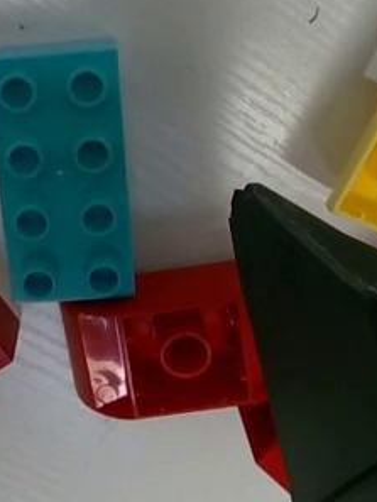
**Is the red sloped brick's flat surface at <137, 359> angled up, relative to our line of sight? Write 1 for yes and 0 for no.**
0

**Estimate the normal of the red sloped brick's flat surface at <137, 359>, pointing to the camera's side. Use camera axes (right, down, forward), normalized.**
[0.13, 0.40, -0.91]

